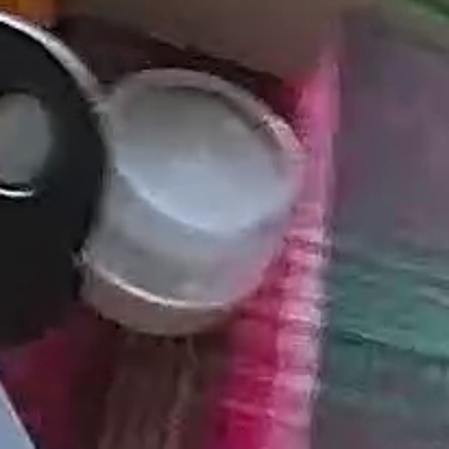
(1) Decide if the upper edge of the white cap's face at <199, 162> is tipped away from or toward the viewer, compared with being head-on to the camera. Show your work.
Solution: Normal (right, down, forward): x=0.37, y=-0.59, z=-0.72
Result: Away from the viewer.
